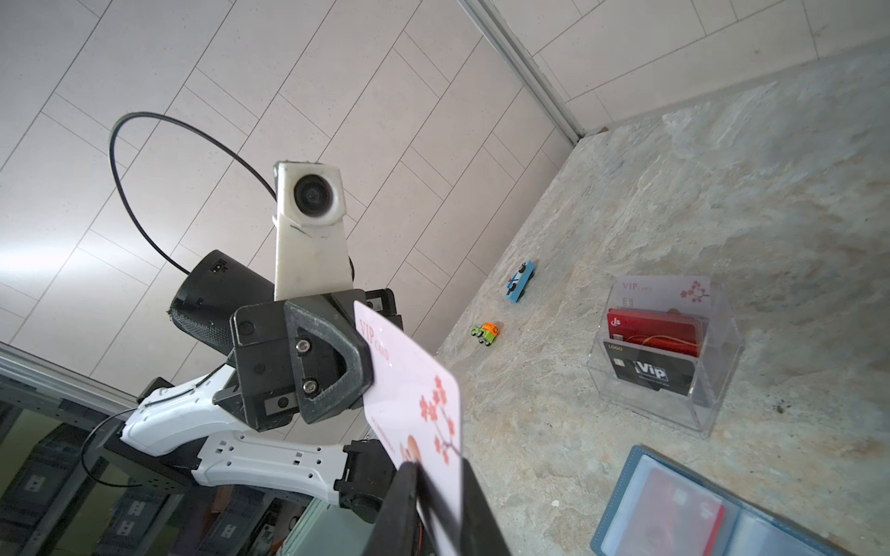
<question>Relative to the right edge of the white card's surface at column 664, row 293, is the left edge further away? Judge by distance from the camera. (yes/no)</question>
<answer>yes</answer>
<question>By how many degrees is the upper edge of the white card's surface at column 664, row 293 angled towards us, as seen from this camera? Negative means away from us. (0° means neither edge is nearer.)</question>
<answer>7</answer>
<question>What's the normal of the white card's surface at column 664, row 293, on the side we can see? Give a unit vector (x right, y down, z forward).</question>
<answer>(-0.89, 0.08, -0.45)</answer>
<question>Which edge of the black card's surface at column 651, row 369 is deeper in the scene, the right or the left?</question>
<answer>the left edge</answer>
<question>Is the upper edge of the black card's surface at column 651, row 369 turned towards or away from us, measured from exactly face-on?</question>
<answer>towards</answer>
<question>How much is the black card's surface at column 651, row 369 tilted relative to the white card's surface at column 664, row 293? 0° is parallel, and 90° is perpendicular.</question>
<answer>29 degrees</answer>
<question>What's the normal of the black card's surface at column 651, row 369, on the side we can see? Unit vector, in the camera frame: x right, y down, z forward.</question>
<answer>(-0.75, 0.56, -0.36)</answer>
